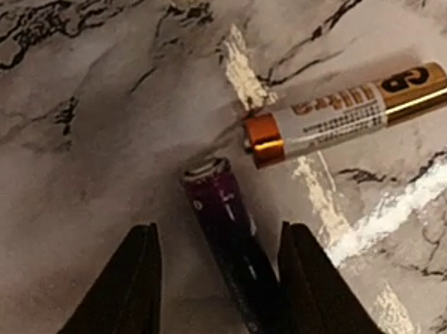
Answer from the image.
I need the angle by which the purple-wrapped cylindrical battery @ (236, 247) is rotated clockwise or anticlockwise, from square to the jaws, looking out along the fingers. anticlockwise by 23 degrees
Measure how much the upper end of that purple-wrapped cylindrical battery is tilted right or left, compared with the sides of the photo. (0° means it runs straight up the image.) left by 24 degrees
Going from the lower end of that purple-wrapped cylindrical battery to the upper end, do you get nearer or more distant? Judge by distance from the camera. nearer
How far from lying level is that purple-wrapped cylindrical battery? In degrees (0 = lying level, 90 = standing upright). 0 degrees
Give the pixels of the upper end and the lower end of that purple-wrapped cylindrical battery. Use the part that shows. (199, 162) and (274, 332)
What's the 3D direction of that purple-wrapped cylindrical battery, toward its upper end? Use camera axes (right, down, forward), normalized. x=-0.36, y=-0.89, z=-0.26
